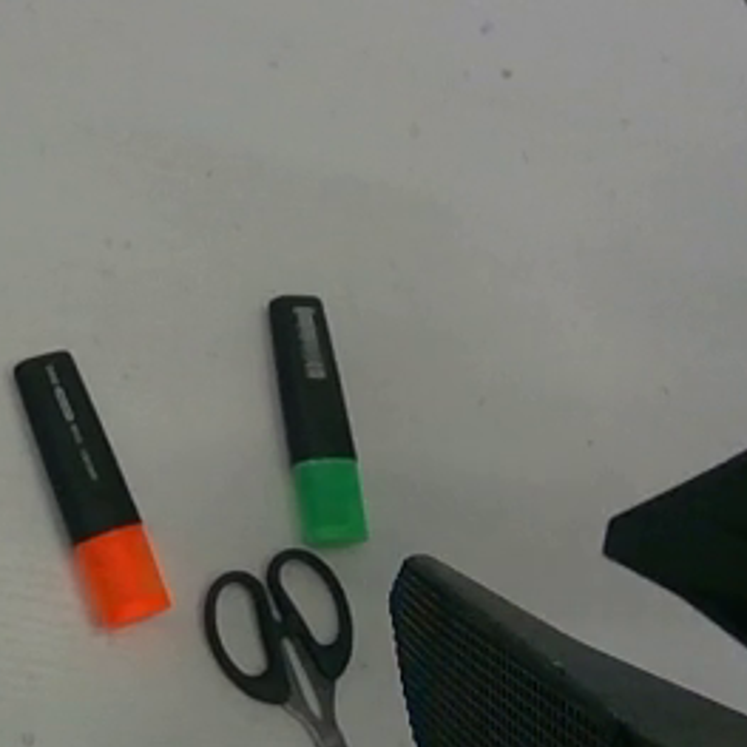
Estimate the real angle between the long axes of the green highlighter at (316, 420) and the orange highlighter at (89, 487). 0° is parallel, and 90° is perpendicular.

13°

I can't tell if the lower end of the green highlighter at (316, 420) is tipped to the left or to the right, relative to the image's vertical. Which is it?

To the right

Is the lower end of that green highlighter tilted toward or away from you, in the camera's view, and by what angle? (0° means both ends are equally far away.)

20° toward me

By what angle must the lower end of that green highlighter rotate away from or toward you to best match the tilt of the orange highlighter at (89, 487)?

Turn it 8° away from me

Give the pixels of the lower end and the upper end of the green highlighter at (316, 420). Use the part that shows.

(339, 546) and (293, 294)

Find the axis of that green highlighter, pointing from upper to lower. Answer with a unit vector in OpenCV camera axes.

(0.19, 0.91, -0.36)

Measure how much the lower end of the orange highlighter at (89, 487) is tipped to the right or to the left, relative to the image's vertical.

19° to the right

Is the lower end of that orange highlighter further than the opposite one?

No

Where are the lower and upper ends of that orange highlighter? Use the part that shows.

(135, 621) and (42, 354)

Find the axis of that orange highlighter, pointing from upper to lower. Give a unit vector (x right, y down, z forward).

(0.38, 0.90, -0.22)

